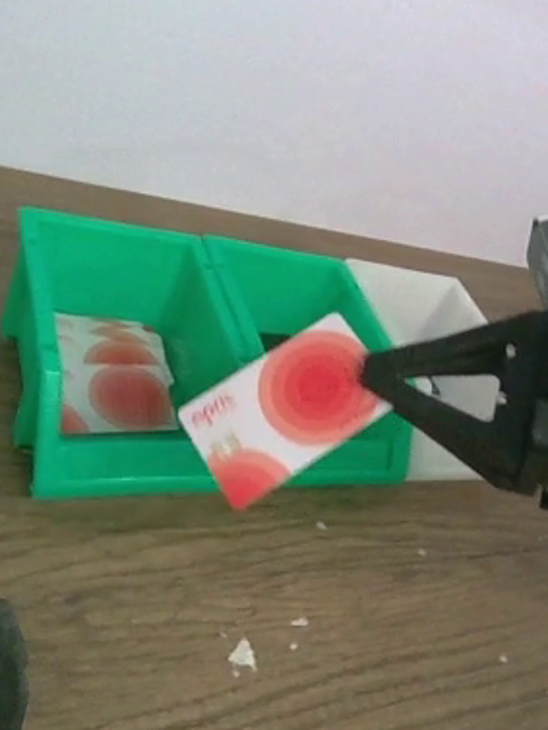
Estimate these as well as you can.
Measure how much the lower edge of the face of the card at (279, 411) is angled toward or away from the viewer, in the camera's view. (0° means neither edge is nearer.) 16° toward.
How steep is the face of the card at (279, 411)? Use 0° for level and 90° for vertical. 43°.
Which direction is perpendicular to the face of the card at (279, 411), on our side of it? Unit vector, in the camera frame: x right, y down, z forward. [-0.17, -0.33, -0.93]
